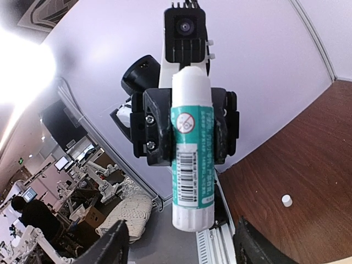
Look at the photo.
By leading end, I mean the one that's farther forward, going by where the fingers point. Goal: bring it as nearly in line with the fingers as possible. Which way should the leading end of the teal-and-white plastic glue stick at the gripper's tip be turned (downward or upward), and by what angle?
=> turn it down by 65 degrees
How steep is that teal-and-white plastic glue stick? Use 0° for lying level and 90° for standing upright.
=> 49 degrees
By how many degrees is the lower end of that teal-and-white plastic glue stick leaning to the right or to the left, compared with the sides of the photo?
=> right by 1 degree
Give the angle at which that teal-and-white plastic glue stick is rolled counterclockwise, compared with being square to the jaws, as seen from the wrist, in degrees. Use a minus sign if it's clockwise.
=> 0
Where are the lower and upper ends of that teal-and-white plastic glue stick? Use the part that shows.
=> (193, 231) and (191, 66)
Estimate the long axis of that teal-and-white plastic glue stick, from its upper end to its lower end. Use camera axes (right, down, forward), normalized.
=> [0.02, 1.00, -0.01]
